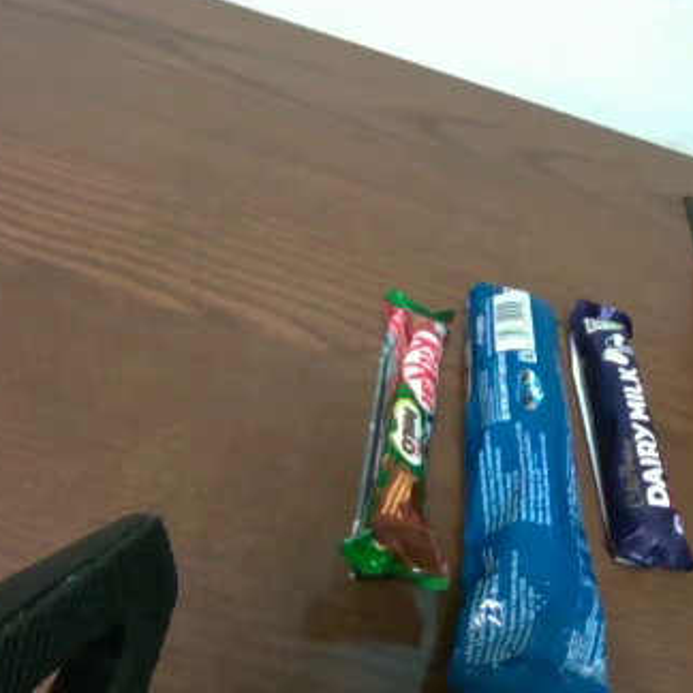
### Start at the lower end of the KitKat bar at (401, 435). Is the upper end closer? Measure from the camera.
Nope

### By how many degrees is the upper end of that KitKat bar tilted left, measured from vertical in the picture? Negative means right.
-5

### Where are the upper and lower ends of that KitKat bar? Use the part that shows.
(415, 293) and (387, 588)

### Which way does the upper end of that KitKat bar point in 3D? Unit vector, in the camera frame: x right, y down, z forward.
x=0.13, y=-0.69, z=0.71

